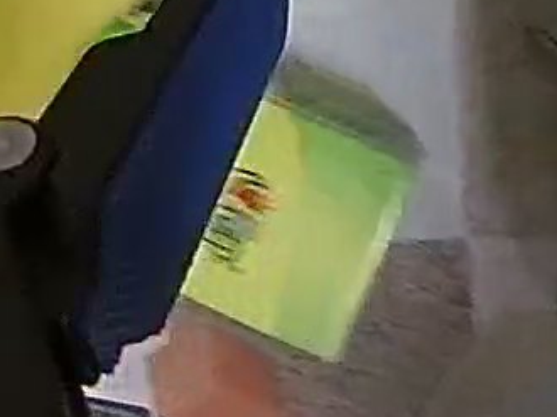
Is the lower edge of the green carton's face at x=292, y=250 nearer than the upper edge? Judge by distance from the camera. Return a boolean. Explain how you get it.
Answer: Normal (right, down, forward): (-0.13, 0.32, -0.94)
Result: false
